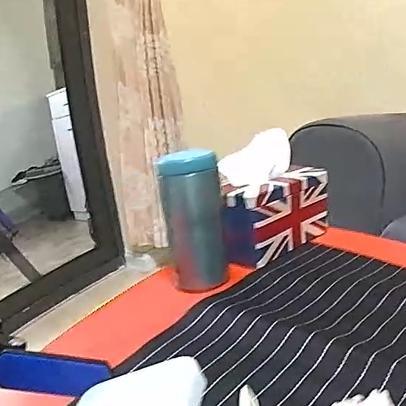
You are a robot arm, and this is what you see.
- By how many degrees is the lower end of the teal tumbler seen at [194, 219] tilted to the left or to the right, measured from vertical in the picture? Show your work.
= Ends: lower [204, 290]; upper [185, 150]
Result: 8° right
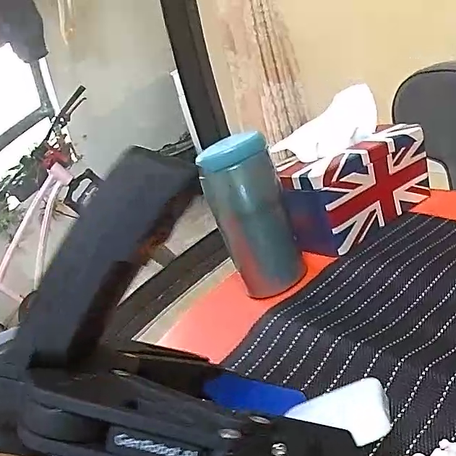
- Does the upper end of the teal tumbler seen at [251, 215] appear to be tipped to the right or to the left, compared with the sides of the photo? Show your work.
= Ends: upper [225, 138]; lower [281, 293]
Result: left
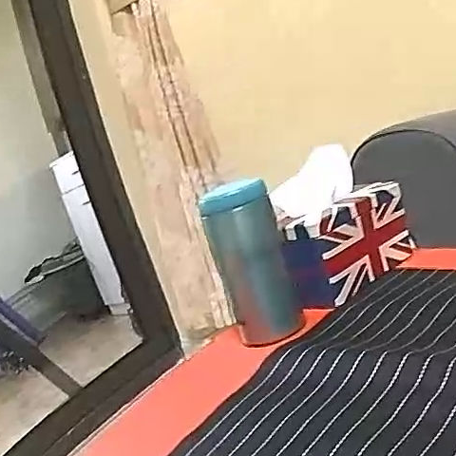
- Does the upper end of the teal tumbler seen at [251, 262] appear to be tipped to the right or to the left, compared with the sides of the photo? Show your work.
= Ends: upper [230, 182]; lower [274, 341]
Result: left
